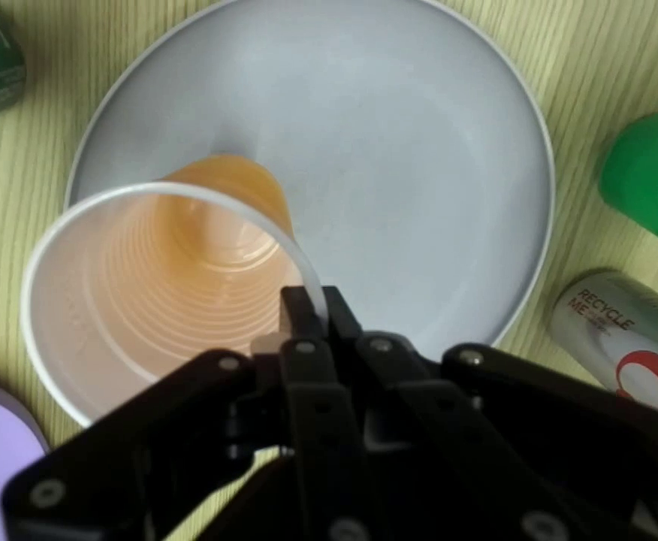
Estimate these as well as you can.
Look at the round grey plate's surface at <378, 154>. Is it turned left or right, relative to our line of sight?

Right.

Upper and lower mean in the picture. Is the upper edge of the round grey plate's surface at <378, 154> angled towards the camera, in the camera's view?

Yes.

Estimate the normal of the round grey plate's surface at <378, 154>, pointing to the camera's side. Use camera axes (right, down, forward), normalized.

x=0.21, y=0.41, z=-0.89

